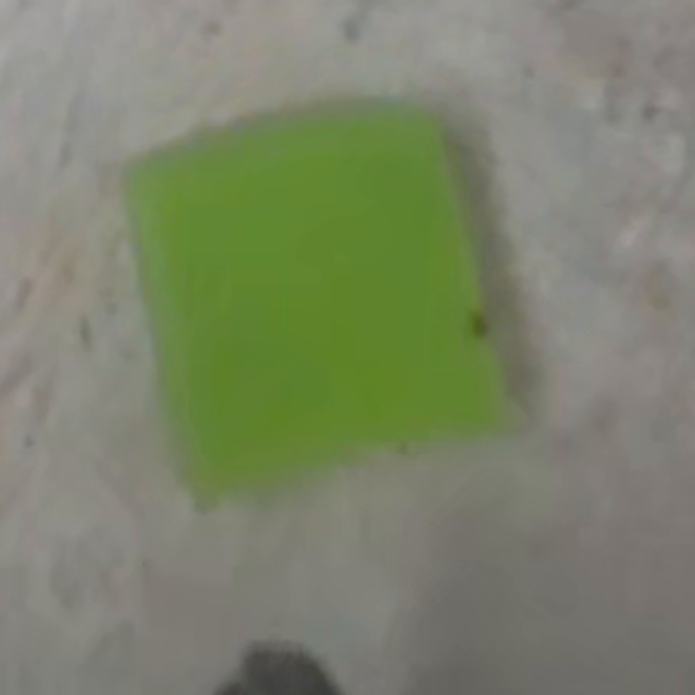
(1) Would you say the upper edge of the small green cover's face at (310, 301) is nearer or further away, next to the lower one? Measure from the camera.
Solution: nearer
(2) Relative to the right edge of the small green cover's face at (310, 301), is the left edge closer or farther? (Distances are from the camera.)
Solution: closer
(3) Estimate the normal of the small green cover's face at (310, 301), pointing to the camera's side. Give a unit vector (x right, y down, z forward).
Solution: [0.18, 0.27, -0.94]
